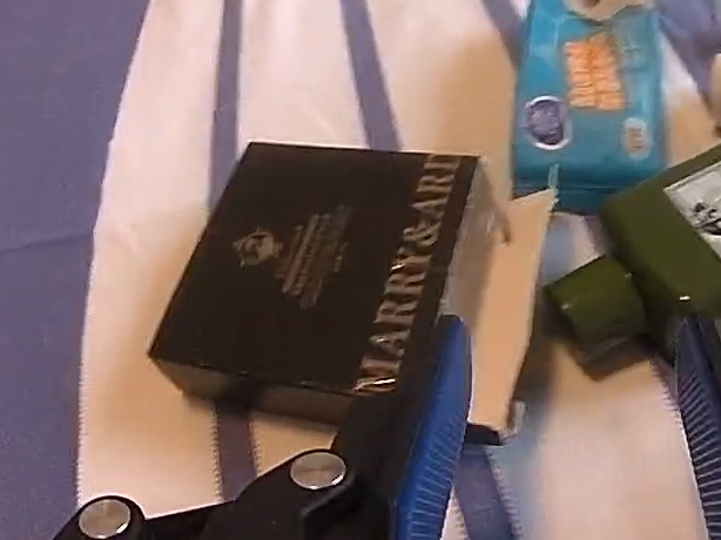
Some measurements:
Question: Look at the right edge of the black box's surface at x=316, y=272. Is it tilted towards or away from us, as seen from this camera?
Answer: towards us

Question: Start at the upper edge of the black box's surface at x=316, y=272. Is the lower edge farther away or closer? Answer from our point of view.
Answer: closer

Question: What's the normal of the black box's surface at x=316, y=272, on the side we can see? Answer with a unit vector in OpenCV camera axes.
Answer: x=-0.33, y=-0.57, z=-0.75

